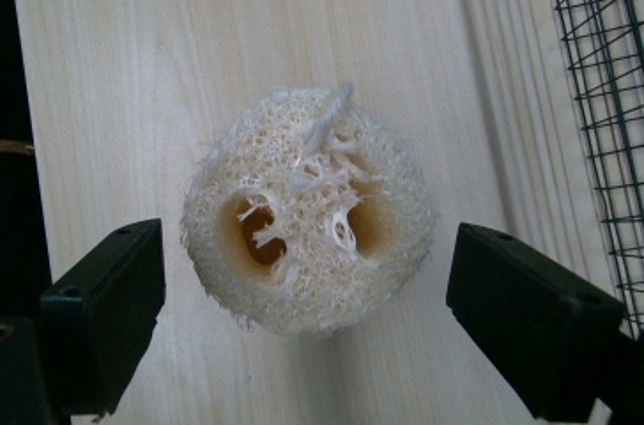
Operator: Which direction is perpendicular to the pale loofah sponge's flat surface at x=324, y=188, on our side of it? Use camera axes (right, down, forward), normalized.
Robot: x=0.04, y=0.16, z=-0.99
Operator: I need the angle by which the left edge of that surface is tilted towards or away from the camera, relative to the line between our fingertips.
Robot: Away by 6 deg.
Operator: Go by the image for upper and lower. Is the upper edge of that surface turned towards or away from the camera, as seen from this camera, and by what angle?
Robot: Towards by 6 deg.
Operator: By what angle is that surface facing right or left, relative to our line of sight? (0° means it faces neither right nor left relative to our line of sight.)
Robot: Right by 3 deg.
